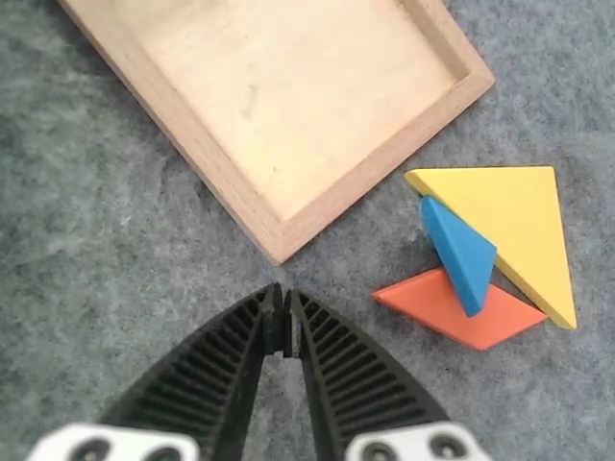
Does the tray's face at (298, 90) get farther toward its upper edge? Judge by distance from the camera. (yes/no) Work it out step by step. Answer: Normal (right, down, forward): [0.29, -0.13, -0.95]
Result: Yes.
